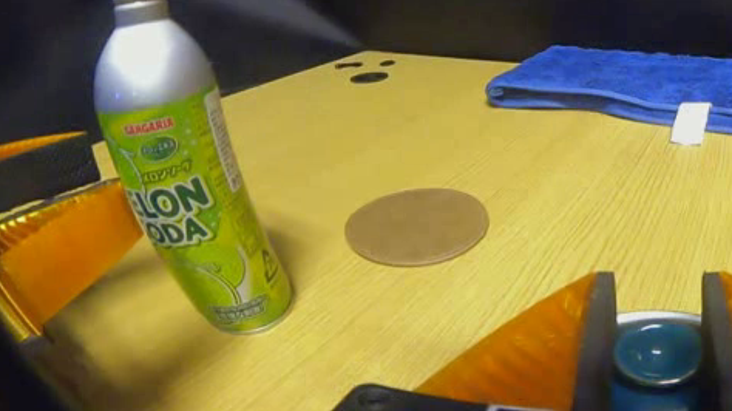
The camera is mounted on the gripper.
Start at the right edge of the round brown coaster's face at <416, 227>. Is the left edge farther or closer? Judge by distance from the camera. Farther
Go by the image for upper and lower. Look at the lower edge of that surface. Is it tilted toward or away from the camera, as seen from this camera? Toward the camera
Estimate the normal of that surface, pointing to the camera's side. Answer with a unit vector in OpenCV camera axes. [-0.18, -0.85, -0.50]
